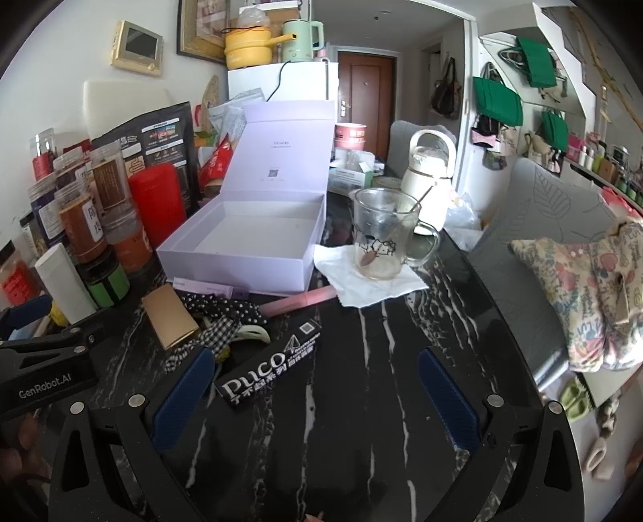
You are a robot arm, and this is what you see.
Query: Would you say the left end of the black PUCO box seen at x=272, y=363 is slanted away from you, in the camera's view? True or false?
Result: false
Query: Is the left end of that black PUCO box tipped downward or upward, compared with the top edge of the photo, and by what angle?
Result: 36 deg down
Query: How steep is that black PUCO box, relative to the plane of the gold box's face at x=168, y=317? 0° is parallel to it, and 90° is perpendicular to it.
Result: 1 deg
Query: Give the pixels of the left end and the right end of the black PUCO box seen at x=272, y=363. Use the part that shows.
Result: x=222, y=398 and x=320, y=326
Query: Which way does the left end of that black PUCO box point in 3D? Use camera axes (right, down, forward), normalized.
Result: x=-0.70, y=0.42, z=-0.58
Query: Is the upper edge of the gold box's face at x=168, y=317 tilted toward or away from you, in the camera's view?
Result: away
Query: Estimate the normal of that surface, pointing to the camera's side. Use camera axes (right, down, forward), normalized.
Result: x=-0.01, y=-0.80, z=-0.60
